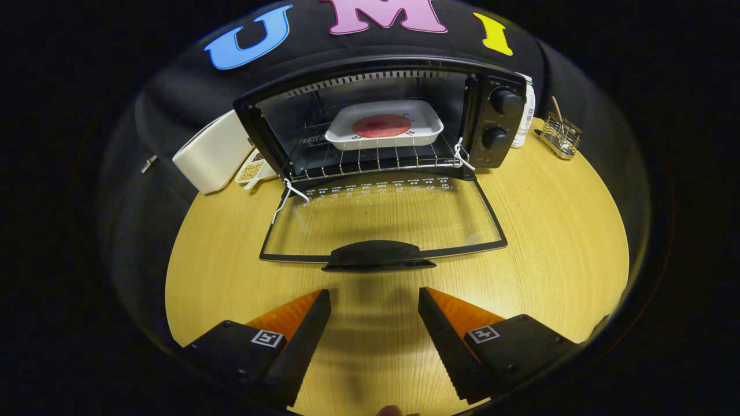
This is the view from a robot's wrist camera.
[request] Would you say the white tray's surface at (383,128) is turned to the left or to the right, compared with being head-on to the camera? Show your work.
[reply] Normal (right, down, forward): x=-0.16, y=-0.52, z=-0.84
Result: to the left
